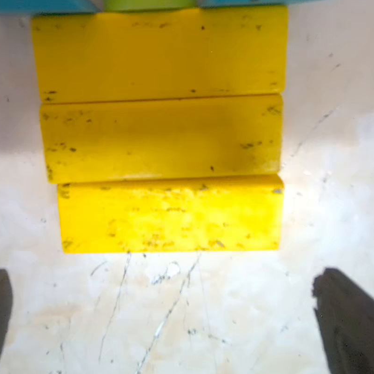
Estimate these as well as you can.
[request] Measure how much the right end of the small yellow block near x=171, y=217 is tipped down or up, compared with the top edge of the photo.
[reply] up by 3°
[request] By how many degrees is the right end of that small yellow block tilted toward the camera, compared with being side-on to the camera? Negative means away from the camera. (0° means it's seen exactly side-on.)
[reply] -1
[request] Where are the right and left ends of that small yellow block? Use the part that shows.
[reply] x=287, y=211 and x=57, y=224
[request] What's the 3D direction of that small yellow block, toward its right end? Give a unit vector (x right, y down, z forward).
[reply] x=1.00, y=-0.06, z=0.07
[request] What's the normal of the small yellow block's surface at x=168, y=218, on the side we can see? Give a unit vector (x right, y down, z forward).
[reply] x=0.09, y=0.45, z=-0.89
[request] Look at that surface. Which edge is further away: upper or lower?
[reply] lower
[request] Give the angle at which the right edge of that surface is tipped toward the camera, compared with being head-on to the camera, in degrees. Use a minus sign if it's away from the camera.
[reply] -2
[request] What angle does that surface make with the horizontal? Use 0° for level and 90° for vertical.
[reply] 0°
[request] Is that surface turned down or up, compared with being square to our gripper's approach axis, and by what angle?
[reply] up by 13°
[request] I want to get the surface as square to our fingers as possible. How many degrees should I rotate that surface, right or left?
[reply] turn it left by 1°
